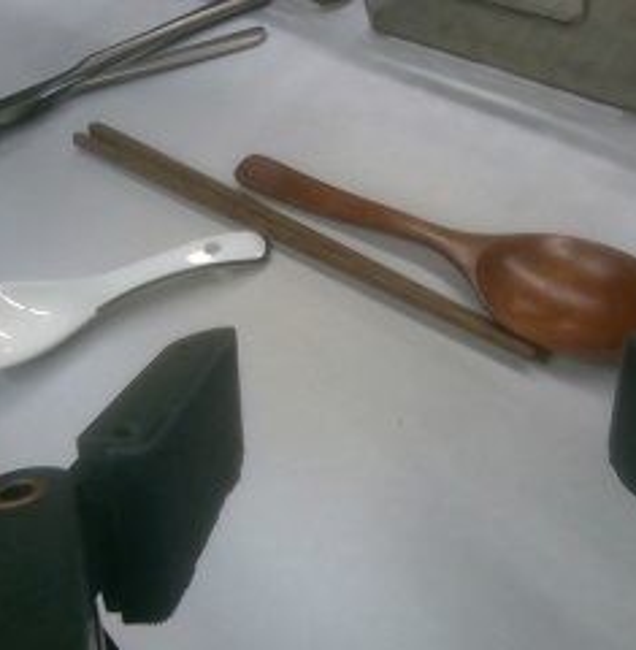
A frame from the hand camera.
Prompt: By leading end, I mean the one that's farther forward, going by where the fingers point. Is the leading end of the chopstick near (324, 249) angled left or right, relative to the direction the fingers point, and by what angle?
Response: 55° left.

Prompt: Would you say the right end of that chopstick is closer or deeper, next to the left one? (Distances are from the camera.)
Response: Closer.

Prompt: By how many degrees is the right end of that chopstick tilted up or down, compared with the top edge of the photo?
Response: 26° down.

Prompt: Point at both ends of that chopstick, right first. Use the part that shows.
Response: (546, 358) and (77, 129)

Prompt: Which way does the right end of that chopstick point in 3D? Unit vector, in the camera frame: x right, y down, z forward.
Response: (0.74, 0.42, -0.52)

